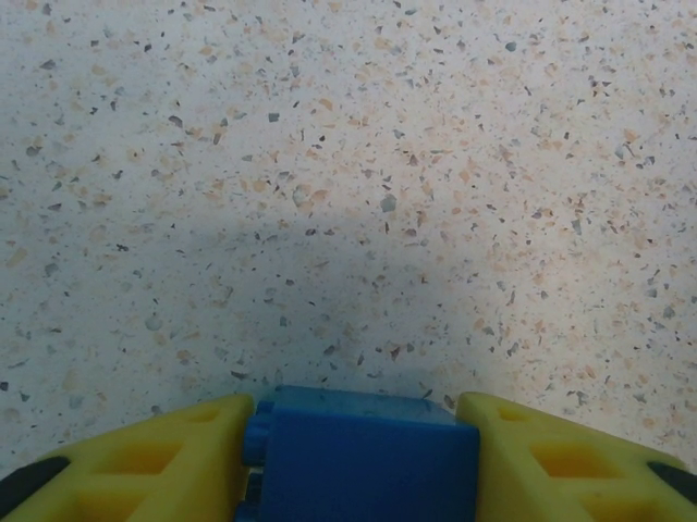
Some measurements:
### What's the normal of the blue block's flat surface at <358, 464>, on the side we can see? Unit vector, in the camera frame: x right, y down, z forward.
[0.06, -0.05, -1.00]

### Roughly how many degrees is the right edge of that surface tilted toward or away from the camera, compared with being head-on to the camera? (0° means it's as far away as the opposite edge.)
5 degrees away from the camera

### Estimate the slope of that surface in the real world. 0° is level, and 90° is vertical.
6 degrees

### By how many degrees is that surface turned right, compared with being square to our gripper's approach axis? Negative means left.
5

